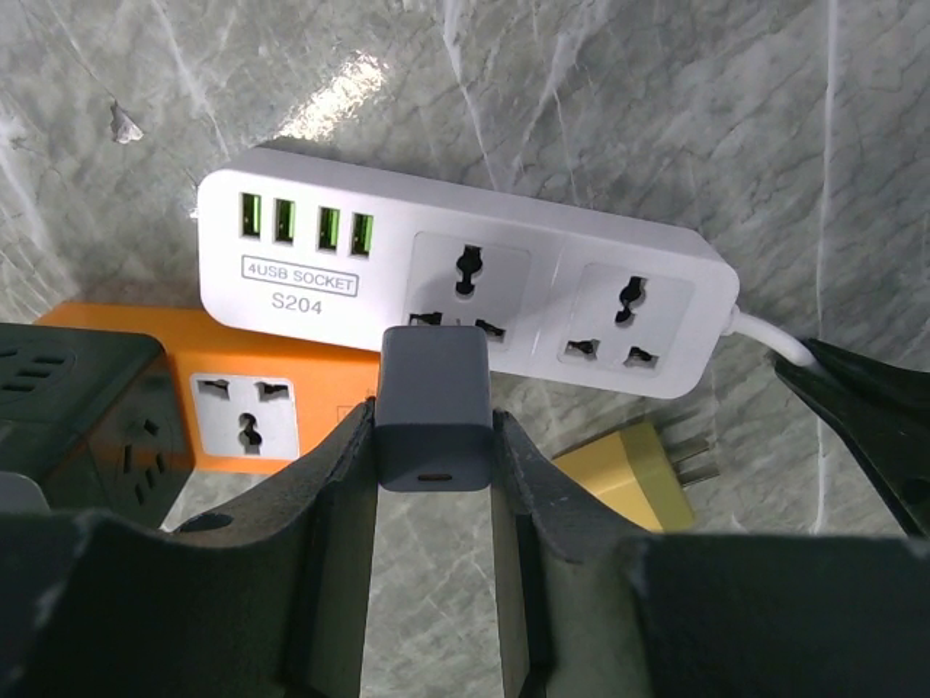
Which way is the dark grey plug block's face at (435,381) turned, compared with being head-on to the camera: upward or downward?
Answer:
Upward
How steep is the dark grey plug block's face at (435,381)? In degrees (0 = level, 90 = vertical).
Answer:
73°
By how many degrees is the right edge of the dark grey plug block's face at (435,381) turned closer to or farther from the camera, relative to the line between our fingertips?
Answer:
1° farther from the camera
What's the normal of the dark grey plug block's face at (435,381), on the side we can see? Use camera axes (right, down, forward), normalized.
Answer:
[0.02, -0.70, -0.72]
